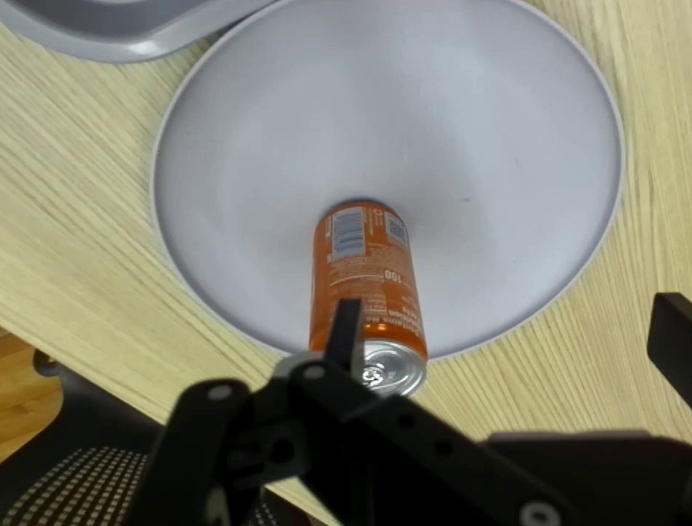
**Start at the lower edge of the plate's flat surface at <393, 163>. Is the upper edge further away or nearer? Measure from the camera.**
nearer

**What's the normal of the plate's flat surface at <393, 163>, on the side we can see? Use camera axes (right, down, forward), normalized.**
[0.06, 0.64, -0.76]

